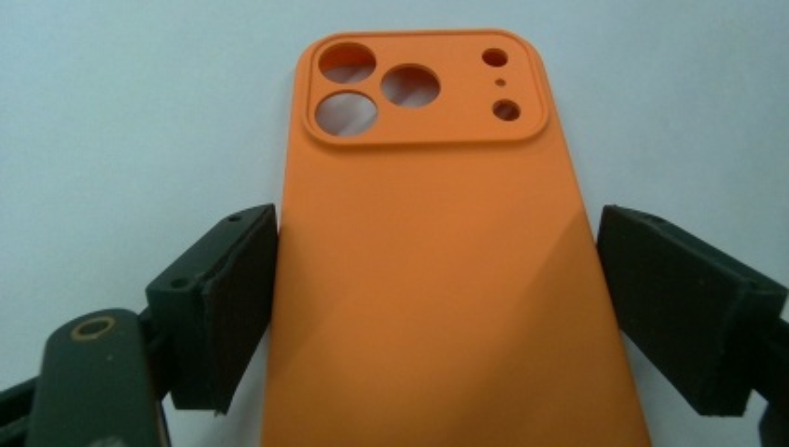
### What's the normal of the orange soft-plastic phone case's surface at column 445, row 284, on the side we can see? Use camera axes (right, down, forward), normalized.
x=-0.02, y=-0.39, z=-0.92

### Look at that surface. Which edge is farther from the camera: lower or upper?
Upper

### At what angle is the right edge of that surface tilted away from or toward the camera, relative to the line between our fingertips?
1° toward

